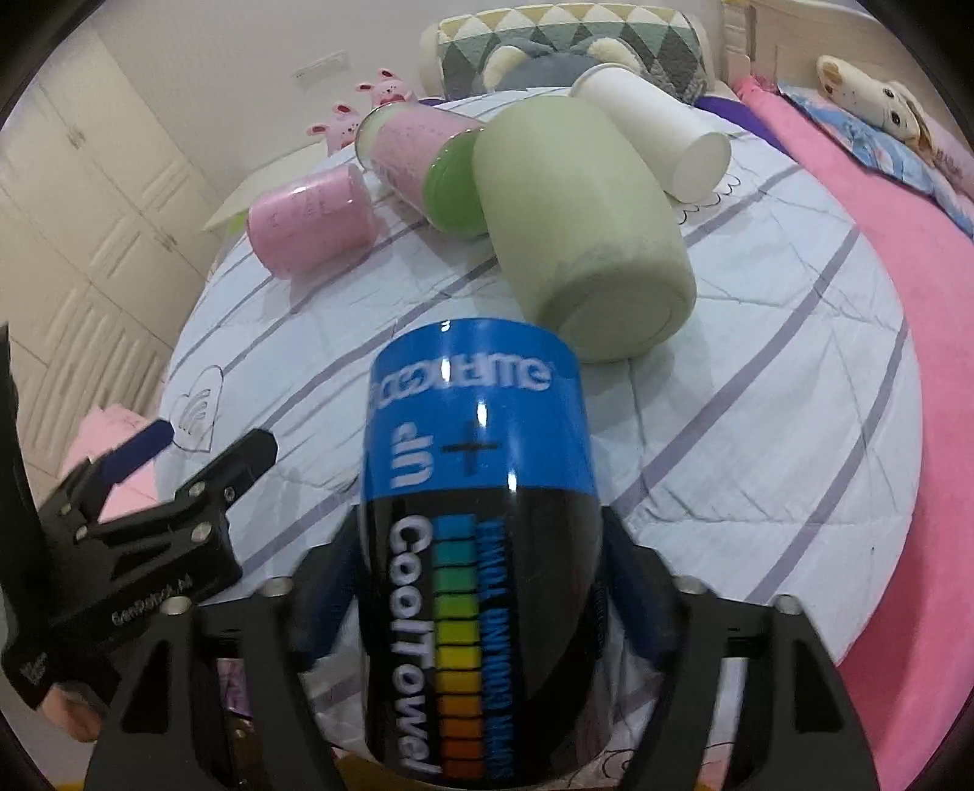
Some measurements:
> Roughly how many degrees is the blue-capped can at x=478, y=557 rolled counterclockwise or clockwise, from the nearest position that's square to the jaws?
3° counterclockwise
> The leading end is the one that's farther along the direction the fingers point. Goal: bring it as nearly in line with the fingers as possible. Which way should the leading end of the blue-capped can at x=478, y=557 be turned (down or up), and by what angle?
Turn it 51° down
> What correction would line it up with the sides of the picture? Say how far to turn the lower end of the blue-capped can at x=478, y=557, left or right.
Turn it 3° left
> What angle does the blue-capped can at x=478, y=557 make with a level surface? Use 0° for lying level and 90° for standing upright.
2°
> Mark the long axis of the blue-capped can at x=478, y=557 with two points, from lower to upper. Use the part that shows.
x=490, y=788 and x=468, y=319
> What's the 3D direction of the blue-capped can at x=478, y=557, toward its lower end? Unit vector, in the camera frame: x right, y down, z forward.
x=0.05, y=0.89, z=-0.46
